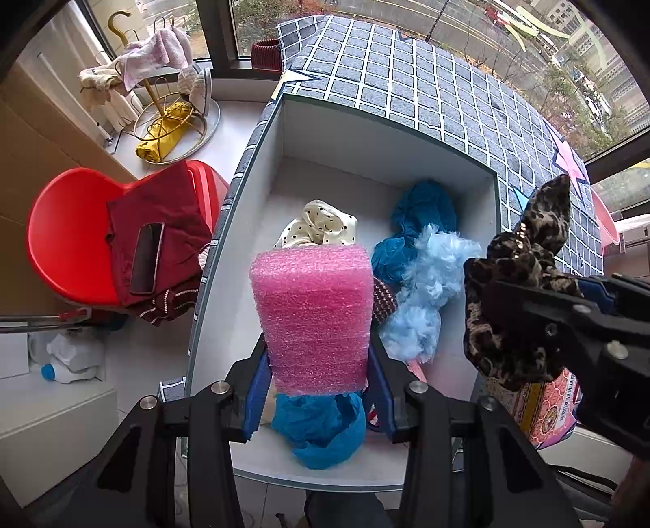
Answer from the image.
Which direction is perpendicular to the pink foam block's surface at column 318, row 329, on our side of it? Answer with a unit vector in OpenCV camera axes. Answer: (0.06, 0.41, -0.91)
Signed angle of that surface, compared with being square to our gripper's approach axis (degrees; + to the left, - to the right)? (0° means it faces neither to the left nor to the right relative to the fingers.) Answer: -2
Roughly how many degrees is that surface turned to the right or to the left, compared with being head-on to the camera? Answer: 3 deg right.
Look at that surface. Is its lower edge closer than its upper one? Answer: No.
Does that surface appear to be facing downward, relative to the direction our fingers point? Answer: Yes.
